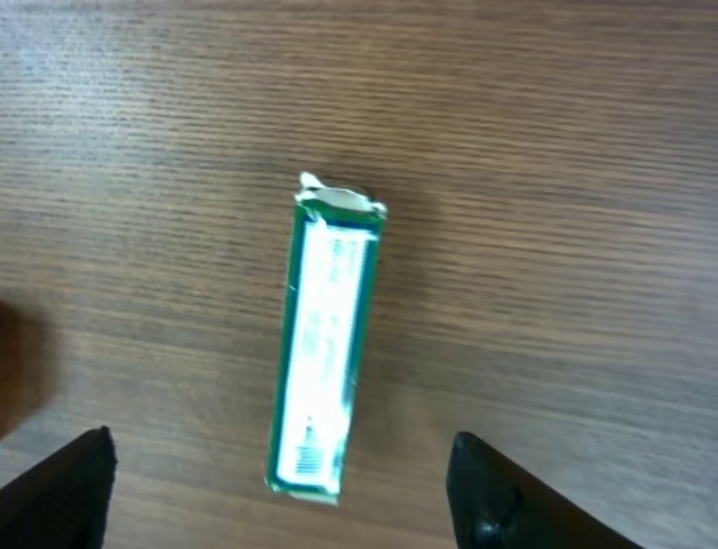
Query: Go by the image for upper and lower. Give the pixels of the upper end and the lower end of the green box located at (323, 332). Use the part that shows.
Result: (344, 177) and (300, 498)
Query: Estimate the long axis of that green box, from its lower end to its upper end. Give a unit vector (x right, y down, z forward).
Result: [0.14, -0.96, -0.26]
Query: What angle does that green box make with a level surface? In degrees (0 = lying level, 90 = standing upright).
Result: 1 deg
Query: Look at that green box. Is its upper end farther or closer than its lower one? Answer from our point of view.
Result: closer
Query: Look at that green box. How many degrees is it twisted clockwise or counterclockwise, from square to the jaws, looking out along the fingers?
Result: 6 deg clockwise
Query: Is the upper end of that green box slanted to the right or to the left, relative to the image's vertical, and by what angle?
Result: 8 deg to the right
